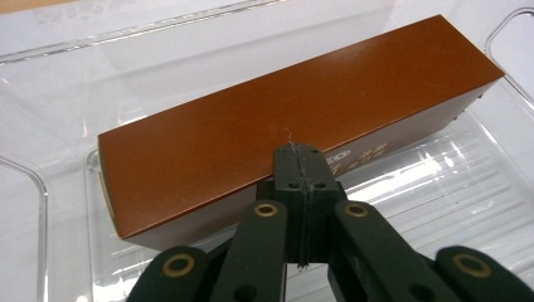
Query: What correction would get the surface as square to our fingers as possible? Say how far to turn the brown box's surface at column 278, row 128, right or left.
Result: turn it 1 degree right
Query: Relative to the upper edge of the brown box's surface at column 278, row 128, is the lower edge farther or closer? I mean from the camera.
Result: closer
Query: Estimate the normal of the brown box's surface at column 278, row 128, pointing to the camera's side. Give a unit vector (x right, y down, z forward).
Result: [-0.01, -0.44, -0.90]
